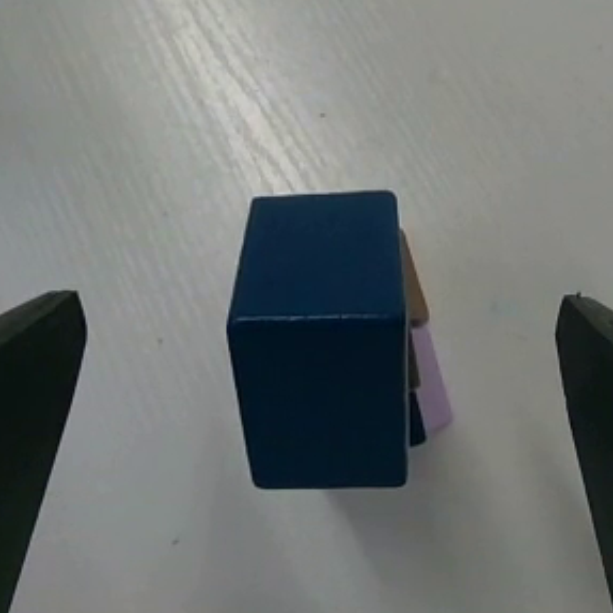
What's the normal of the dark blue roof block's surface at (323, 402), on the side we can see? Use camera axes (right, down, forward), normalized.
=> [-0.07, 0.58, -0.81]
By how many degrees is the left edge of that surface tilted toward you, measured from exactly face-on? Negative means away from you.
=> -4
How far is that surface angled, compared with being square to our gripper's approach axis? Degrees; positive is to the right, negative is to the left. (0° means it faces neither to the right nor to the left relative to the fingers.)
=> -1
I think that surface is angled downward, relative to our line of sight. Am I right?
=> yes
